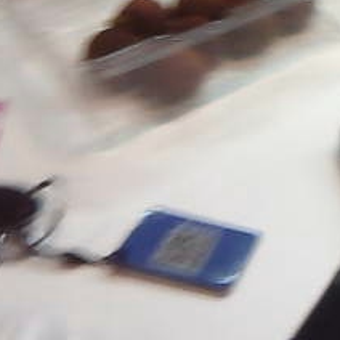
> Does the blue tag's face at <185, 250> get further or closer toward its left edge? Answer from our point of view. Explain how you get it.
Normal (right, down, forward): (-0.12, -0.74, -0.67)
Result: further
